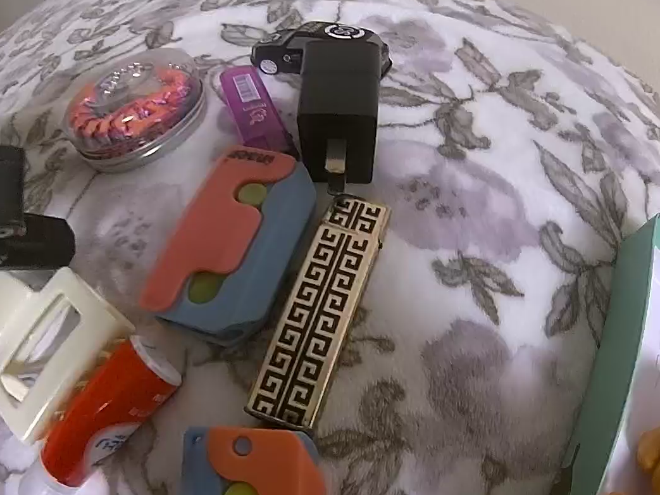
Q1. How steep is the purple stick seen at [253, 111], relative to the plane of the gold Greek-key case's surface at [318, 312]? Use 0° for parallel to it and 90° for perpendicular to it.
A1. 2°.

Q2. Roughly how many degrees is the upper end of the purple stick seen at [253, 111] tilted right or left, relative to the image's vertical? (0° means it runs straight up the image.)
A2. 26° left.

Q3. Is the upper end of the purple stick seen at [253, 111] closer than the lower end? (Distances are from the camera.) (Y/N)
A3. N

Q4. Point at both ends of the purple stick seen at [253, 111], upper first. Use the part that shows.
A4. [231, 66] and [276, 157]

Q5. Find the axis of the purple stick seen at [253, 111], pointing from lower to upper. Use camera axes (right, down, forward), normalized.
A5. x=-0.34, y=-0.80, z=0.50

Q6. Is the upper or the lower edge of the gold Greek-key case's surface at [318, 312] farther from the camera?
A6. The upper edge.

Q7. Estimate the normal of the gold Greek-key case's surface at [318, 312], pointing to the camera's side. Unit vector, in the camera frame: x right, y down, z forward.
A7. x=0.01, y=-0.49, z=-0.87

